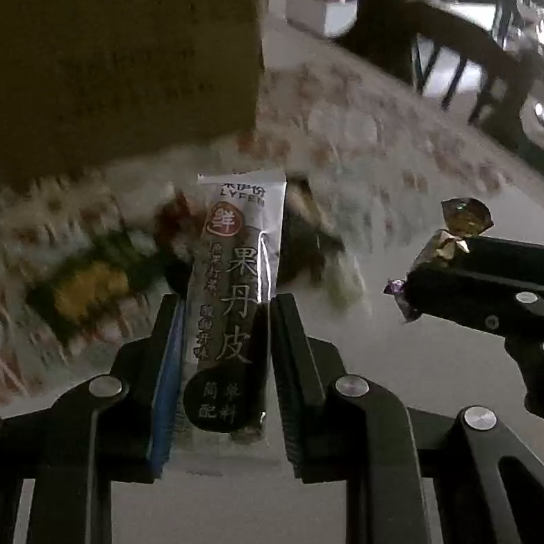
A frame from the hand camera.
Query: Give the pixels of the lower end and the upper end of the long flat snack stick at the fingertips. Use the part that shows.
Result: x=210, y=454 and x=252, y=167
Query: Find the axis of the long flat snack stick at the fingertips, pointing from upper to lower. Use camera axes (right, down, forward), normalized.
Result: [-0.08, 0.88, -0.47]
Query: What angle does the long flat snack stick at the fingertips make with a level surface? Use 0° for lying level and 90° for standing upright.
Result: 12°
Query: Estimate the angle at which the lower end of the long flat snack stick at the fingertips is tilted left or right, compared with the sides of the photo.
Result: left by 8°
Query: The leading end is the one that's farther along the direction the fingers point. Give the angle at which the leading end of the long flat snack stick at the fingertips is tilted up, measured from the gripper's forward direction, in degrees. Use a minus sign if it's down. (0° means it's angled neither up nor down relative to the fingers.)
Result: 37
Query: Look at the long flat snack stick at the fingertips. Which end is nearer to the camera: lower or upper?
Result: lower
